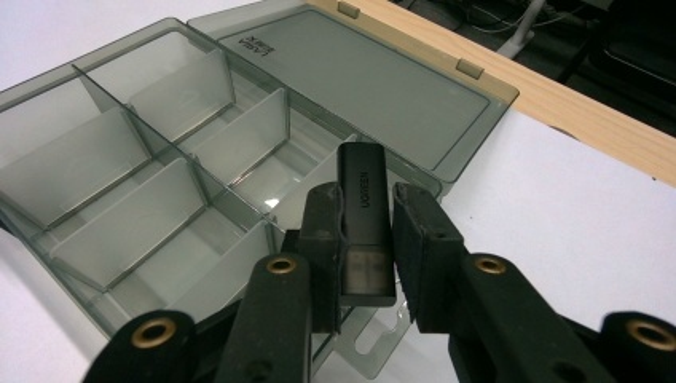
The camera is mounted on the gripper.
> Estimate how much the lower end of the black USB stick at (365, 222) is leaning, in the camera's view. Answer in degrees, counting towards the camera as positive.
29
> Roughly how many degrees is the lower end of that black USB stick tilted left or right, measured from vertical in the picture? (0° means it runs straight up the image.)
2 degrees right.
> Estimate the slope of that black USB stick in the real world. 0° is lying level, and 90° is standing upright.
0 degrees.
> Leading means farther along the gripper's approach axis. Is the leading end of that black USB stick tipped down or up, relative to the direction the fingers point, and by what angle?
39 degrees up.
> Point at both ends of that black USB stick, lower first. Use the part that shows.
(368, 306) and (363, 142)
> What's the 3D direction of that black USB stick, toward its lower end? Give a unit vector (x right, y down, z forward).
[-0.01, 0.84, -0.54]
